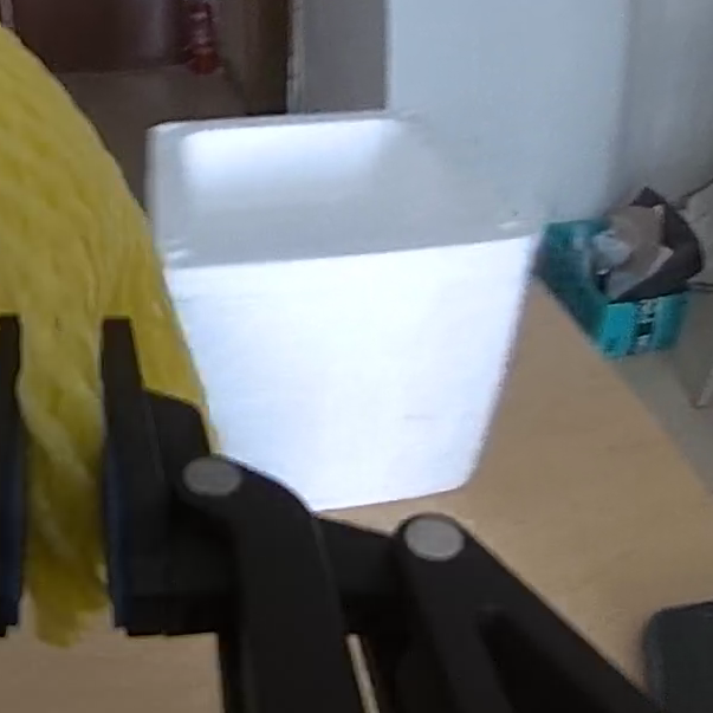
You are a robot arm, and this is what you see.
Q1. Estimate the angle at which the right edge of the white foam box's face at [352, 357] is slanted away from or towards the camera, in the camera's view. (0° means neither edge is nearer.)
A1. Away by 17°.

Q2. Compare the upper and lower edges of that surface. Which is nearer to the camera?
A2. Upper.

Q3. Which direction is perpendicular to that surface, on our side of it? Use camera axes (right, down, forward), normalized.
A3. x=0.23, y=0.61, z=-0.76

